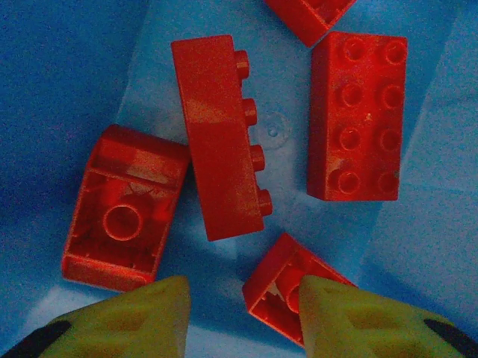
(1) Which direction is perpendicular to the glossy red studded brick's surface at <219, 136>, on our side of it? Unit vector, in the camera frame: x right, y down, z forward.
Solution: [0.11, 0.11, -0.99]
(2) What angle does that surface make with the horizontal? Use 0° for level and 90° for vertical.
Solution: 1°
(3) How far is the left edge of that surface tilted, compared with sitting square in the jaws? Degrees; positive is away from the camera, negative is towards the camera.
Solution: -7
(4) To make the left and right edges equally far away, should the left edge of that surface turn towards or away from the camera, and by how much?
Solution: turn it away from the camera by 2°
